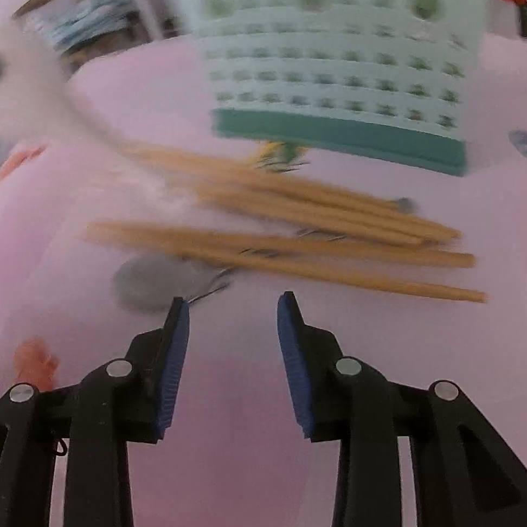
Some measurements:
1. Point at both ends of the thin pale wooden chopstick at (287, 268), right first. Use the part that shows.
(486, 298) and (87, 229)
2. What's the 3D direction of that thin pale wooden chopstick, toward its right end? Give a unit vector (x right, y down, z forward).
[0.94, 0.17, -0.30]
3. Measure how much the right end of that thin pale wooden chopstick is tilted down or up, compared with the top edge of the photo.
10° down
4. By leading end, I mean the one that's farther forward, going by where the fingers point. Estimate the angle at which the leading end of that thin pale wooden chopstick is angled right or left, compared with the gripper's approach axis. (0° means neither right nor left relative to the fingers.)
64° left
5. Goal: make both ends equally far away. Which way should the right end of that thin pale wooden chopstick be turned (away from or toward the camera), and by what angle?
Turn it 20° away from the camera
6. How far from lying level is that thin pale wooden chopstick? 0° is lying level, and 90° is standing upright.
0°
